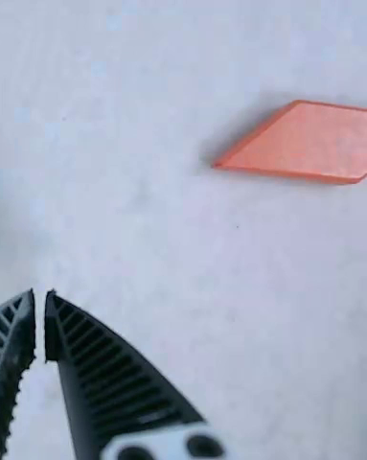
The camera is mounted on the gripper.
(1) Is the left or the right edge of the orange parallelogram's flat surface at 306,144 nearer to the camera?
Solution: The left edge.
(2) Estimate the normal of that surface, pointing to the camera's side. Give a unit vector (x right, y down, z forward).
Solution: x=0.29, y=0.08, z=-0.95
